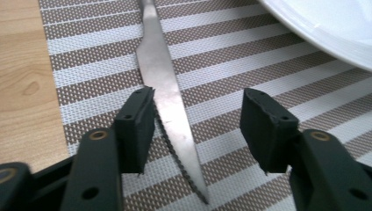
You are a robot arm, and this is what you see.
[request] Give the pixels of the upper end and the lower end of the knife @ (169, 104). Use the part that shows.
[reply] (137, 0) and (201, 206)
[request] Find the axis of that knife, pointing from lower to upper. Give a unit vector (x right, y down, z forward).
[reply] (-0.31, -0.91, 0.29)
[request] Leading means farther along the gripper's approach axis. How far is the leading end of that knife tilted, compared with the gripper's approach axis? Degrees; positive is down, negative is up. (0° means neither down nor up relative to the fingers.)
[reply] -54
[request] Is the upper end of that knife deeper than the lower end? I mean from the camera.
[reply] Yes
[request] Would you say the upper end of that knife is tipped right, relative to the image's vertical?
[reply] No
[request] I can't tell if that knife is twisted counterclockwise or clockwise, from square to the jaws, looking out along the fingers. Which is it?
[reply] Counterclockwise
